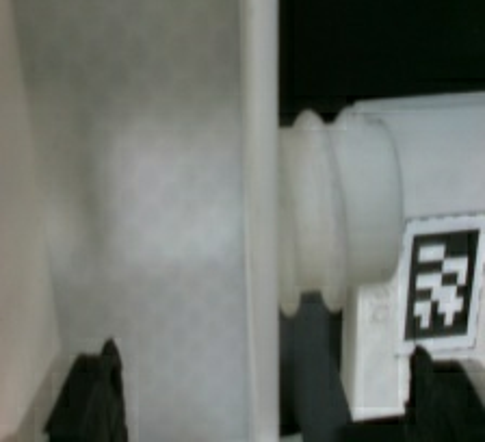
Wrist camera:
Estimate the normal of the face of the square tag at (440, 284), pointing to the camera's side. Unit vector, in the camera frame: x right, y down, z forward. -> (0.06, 0.38, -0.92)
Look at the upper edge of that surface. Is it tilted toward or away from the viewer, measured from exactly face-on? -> toward
